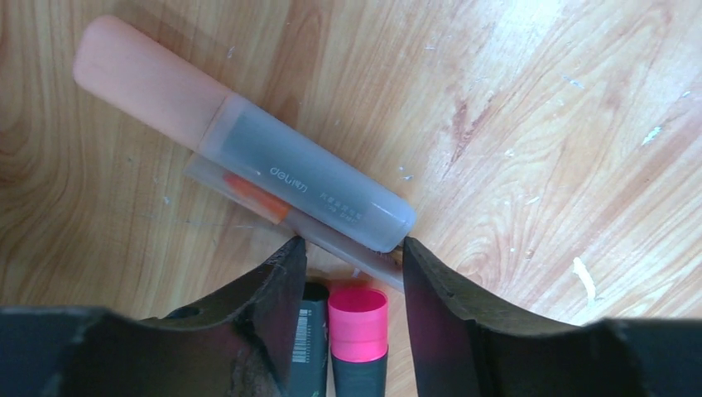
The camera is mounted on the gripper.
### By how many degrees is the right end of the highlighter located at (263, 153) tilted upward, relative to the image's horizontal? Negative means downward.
-30

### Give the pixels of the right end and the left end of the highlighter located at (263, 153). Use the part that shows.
(406, 236) and (77, 43)

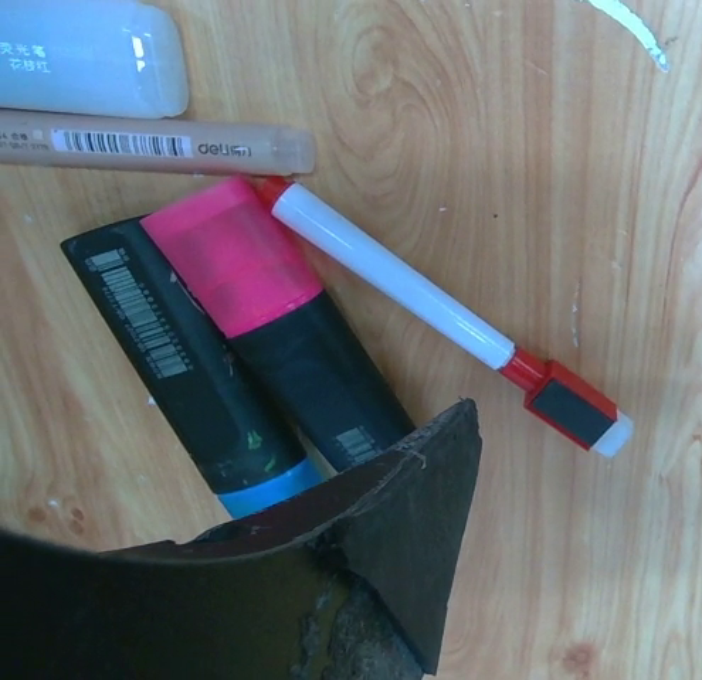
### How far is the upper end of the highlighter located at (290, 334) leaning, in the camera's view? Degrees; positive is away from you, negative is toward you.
-10

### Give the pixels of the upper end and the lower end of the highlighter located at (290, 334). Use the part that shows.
(187, 197) and (381, 454)

